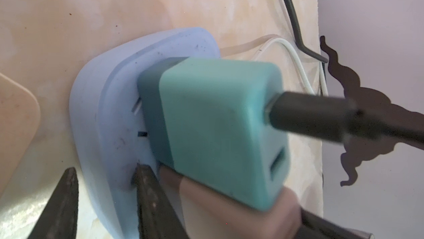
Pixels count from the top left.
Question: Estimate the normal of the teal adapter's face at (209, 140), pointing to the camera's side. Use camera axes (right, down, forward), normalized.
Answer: x=-0.42, y=0.46, z=-0.78

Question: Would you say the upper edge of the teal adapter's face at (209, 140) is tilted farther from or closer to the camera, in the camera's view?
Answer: closer

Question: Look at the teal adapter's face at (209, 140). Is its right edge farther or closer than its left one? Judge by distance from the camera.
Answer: closer

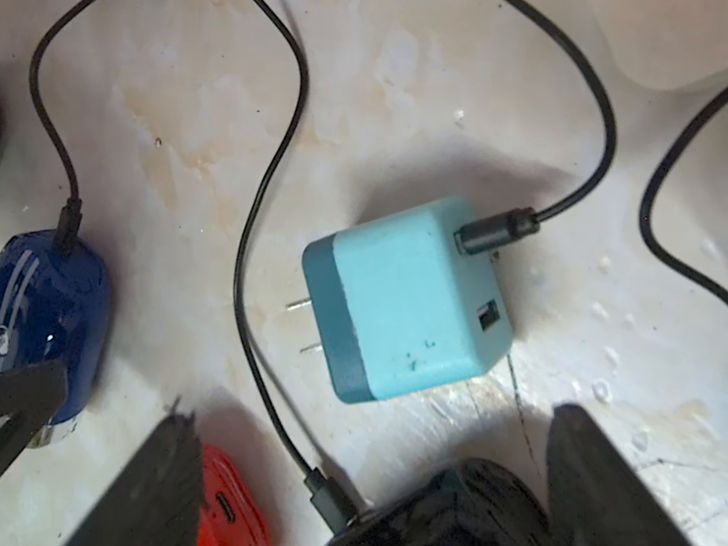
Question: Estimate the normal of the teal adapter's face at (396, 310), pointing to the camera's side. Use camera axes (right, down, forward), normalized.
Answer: x=-0.50, y=0.17, z=-0.85

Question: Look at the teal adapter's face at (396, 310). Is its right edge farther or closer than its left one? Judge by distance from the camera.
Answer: closer

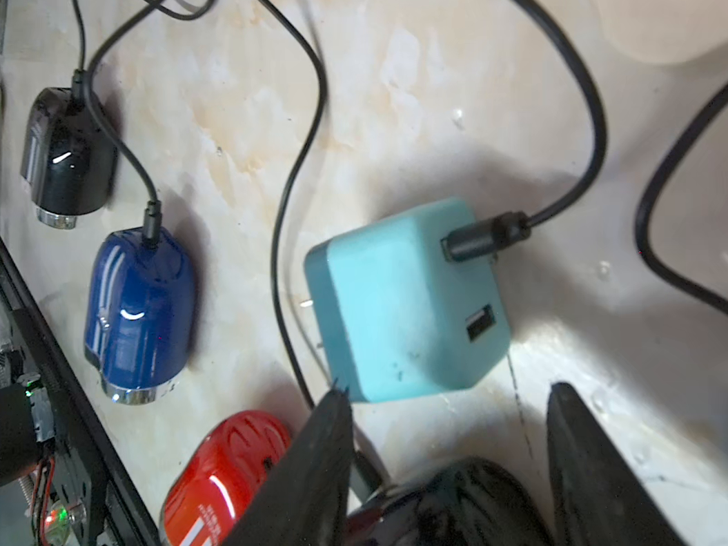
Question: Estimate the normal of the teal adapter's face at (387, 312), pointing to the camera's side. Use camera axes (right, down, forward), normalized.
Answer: x=-0.67, y=0.23, z=-0.71

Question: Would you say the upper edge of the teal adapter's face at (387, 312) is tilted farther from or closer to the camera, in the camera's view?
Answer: closer

